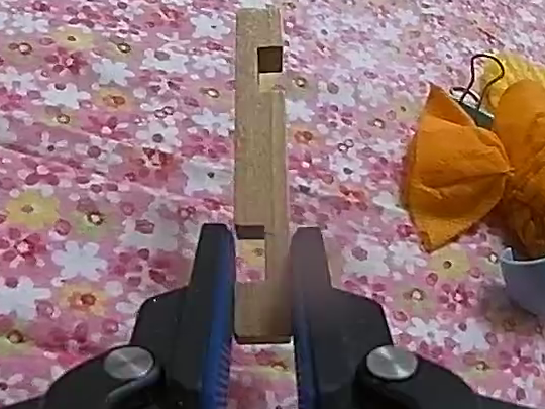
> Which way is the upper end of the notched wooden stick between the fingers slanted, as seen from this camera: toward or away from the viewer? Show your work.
Ends: upper (257, 5); lower (266, 344)
Axis, lower to upper (right, down, forward): x=-0.03, y=-0.93, z=0.37
Result: Away from the viewer.
